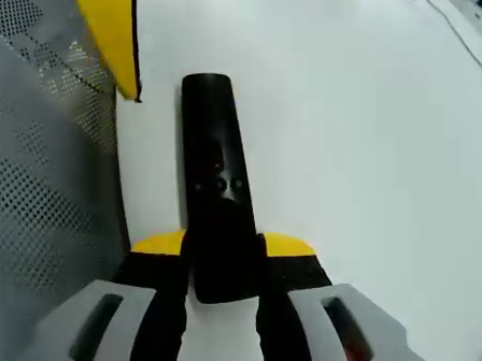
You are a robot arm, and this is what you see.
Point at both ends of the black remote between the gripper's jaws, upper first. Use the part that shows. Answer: <205, 73> and <229, 301>
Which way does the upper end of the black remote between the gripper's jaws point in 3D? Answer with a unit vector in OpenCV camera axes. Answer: (-0.14, -0.97, 0.22)
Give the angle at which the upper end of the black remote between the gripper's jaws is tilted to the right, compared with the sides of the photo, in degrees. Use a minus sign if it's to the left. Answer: -6
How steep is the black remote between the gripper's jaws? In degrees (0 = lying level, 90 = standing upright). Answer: 1 deg
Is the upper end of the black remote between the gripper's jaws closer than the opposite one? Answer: No
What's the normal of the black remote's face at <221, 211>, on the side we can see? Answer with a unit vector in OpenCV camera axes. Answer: (0.09, -0.22, -0.97)
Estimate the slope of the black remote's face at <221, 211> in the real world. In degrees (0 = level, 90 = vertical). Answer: 2 deg
